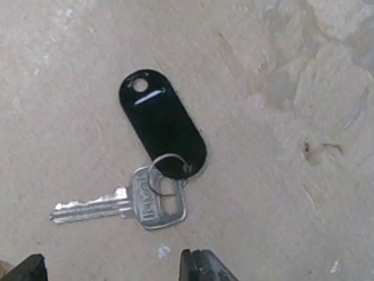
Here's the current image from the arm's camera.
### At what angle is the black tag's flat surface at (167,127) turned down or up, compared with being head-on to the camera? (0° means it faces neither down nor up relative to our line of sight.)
13° up

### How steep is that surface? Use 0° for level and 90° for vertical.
1°

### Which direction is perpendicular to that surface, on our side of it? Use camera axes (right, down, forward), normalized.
x=0.01, y=-0.21, z=-0.98

